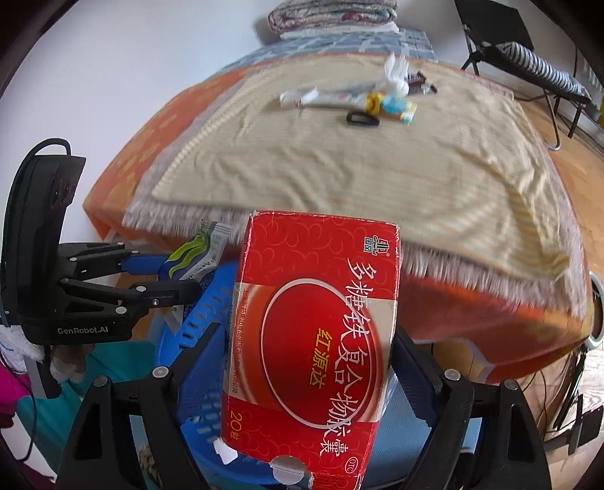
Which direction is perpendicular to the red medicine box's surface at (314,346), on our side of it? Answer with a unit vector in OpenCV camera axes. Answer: [-0.15, -0.32, -0.93]
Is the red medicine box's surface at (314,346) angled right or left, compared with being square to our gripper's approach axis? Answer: Left
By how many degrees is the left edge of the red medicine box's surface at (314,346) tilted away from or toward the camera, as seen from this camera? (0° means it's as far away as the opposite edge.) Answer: 6° away from the camera
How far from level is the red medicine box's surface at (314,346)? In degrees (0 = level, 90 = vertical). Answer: 11°
